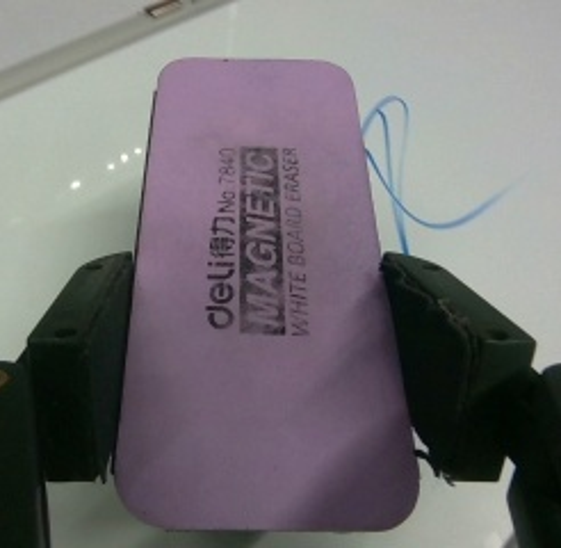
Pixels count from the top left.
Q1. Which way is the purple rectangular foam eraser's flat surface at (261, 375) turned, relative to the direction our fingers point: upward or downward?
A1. Up.

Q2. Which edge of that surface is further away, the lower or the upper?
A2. Upper.

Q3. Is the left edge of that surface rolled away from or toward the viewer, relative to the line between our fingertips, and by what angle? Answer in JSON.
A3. {"direction": "toward", "degrees": 1}

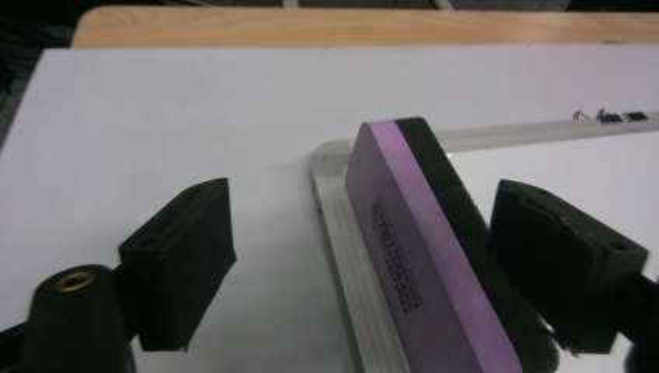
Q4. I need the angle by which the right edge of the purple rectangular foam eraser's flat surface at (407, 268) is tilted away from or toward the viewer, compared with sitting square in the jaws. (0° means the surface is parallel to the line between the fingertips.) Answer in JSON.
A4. {"direction": "toward", "degrees": 71}

